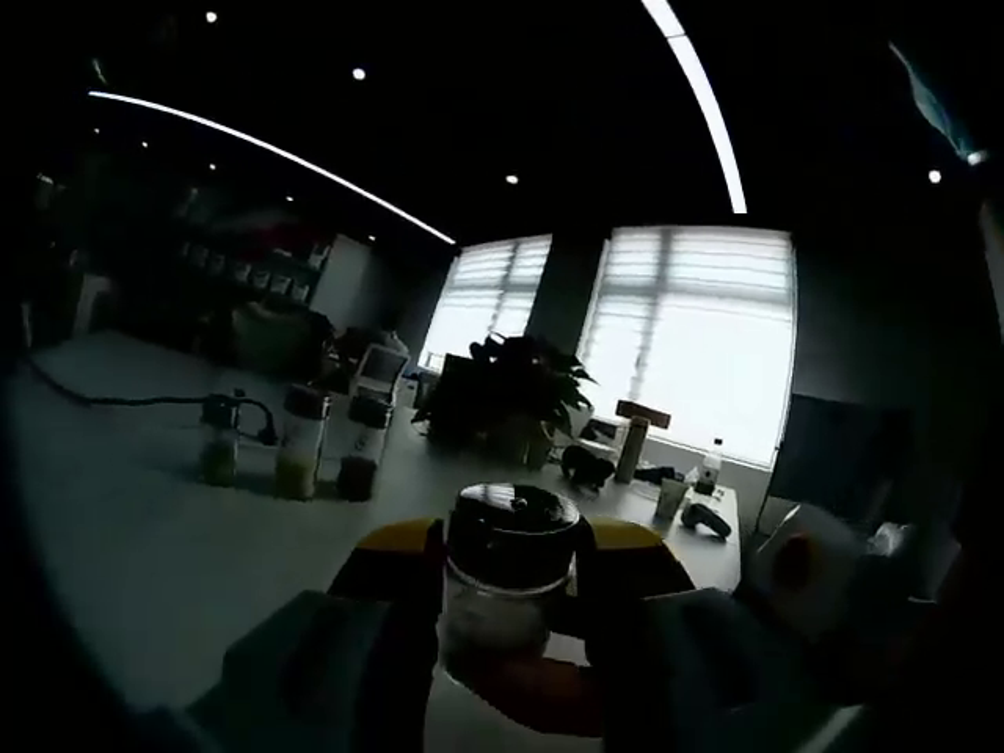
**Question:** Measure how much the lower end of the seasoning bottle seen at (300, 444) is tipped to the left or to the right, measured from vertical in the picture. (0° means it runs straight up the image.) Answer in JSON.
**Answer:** {"direction": "left", "degrees": 9}

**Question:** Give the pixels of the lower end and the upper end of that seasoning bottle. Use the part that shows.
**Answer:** (293, 499) and (311, 389)

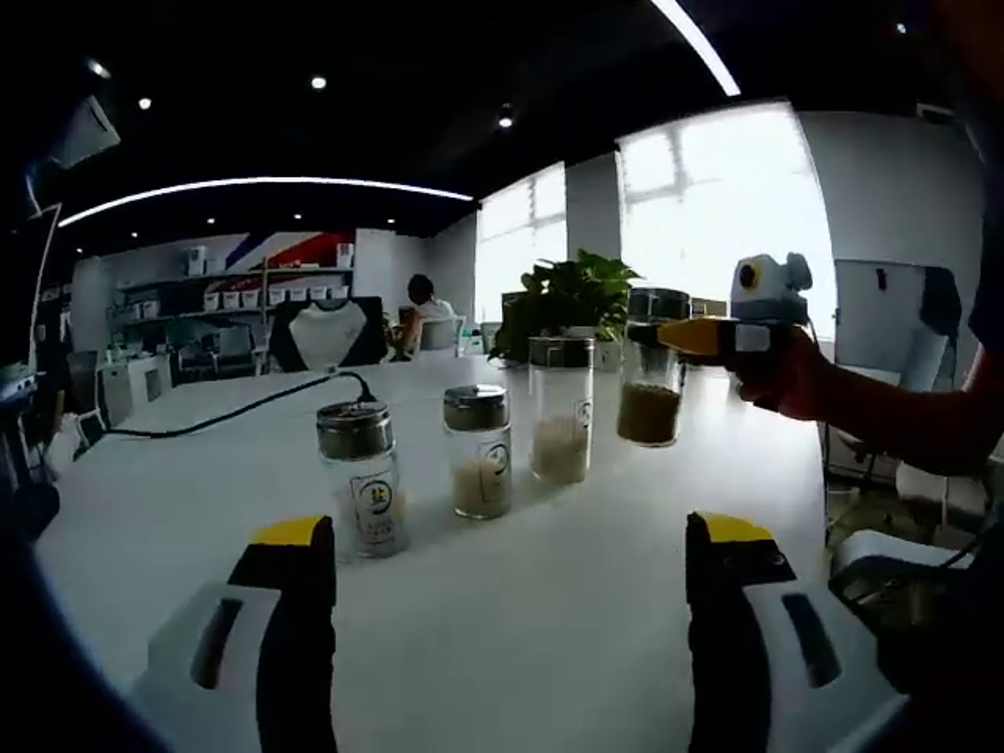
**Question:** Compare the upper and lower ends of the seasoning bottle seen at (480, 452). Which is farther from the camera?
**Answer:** Lower

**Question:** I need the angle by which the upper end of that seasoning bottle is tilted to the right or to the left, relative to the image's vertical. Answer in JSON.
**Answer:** {"direction": "left", "degrees": 2}

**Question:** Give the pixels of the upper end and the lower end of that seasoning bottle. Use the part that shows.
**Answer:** (478, 385) and (483, 518)

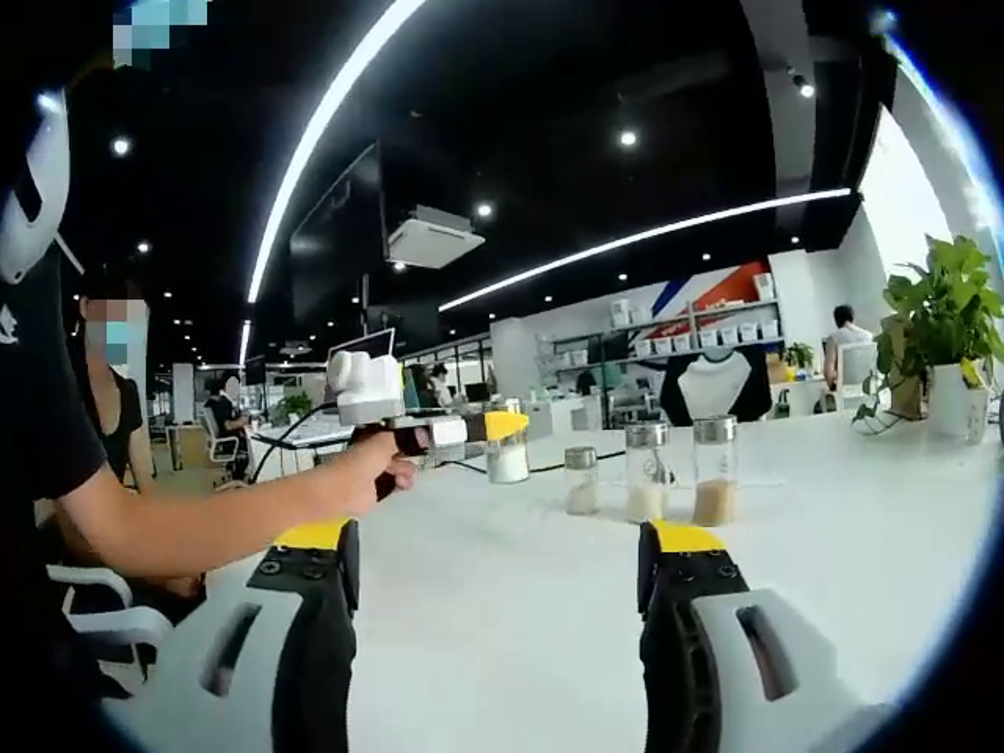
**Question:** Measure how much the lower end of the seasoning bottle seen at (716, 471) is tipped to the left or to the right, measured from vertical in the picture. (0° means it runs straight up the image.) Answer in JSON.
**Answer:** {"direction": "left", "degrees": 1}

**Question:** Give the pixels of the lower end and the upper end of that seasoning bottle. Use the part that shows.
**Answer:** (713, 526) and (714, 416)

